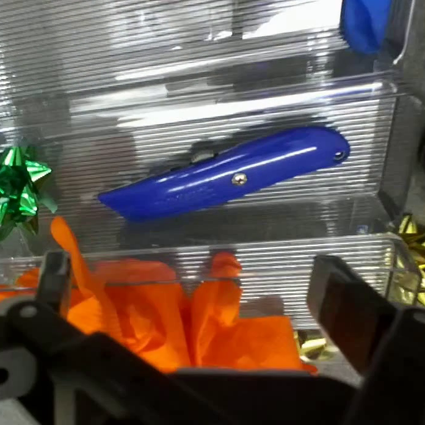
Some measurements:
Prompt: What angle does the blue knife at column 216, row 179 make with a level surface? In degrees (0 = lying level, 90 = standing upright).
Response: 2 degrees

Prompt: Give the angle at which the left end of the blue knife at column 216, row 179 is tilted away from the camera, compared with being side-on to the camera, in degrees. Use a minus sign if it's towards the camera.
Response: 7

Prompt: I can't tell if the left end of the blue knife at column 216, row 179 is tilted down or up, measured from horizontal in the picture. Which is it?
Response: down

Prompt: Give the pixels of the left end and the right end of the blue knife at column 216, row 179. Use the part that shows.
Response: column 103, row 216 and column 346, row 135

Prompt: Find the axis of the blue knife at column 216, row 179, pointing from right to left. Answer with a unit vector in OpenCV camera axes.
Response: (-0.94, 0.30, 0.14)

